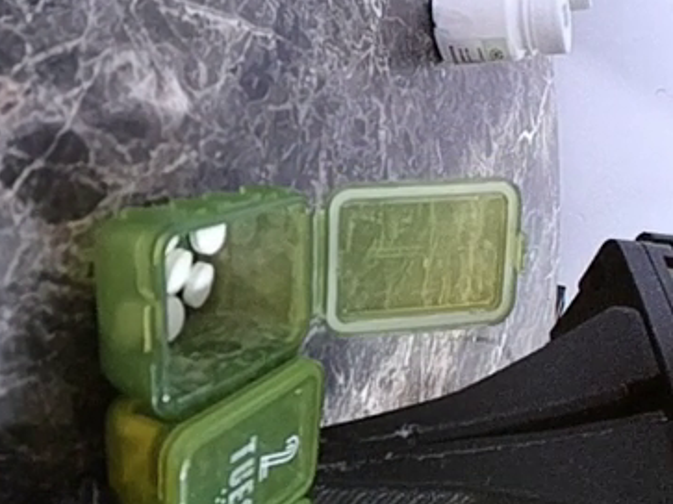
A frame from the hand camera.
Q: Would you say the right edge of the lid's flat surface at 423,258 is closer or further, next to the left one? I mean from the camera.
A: Further
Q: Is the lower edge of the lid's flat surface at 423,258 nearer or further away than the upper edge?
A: Further away
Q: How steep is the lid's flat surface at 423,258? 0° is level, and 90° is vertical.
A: 51 deg
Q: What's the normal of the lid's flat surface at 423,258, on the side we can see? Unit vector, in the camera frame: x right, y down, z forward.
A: [0.21, 0.16, -0.96]
